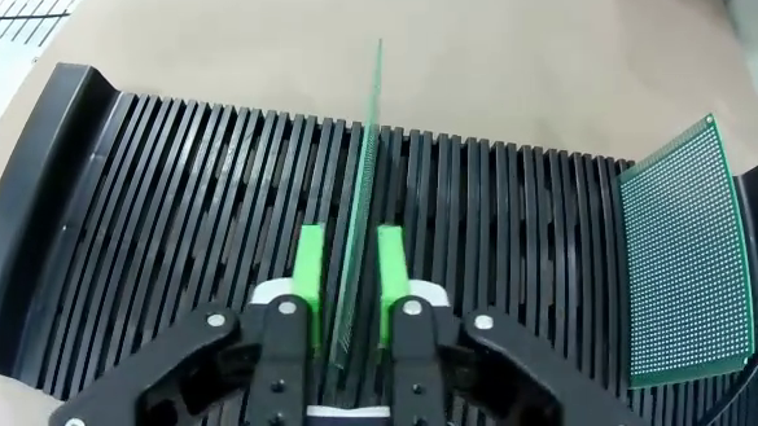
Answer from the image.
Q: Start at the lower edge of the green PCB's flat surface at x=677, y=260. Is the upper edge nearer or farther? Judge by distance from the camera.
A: Farther
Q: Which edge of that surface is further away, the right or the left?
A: Left
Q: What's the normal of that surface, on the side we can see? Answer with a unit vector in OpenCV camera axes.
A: x=-0.94, y=-0.25, z=-0.23
